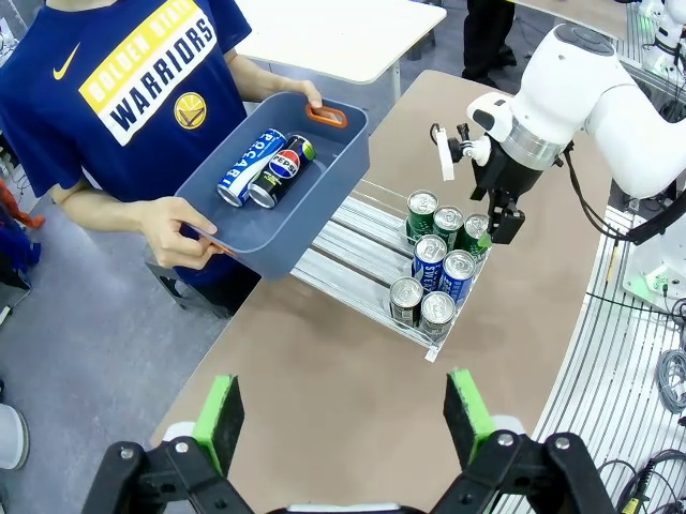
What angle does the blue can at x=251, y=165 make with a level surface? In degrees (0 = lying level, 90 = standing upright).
7°
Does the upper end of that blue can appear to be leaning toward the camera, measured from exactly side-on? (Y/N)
N
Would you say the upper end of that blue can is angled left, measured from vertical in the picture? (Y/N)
N
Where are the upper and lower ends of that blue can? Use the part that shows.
x=278, y=131 and x=224, y=200
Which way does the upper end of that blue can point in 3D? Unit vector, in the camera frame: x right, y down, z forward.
x=0.54, y=-0.82, z=0.22
